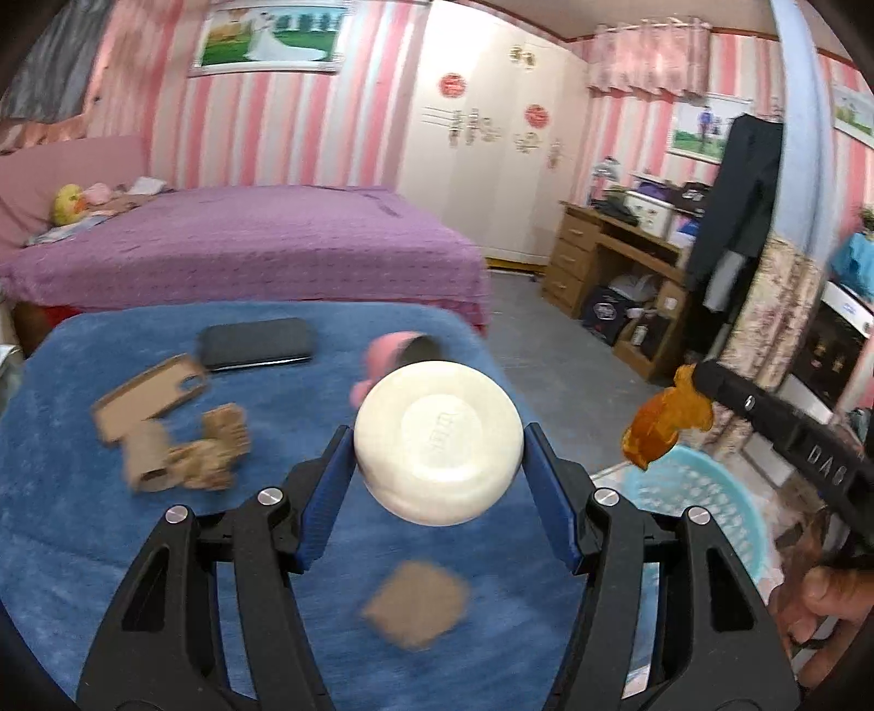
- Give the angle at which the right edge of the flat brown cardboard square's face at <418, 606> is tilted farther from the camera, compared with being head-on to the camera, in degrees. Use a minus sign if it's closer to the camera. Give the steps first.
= Normal (right, down, forward): (0.15, -0.81, -0.57)
Result: 6
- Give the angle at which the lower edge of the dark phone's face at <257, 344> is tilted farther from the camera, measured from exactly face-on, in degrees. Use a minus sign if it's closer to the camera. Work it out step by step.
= Normal (right, down, forward): (0.24, -0.73, -0.63)
Result: -49
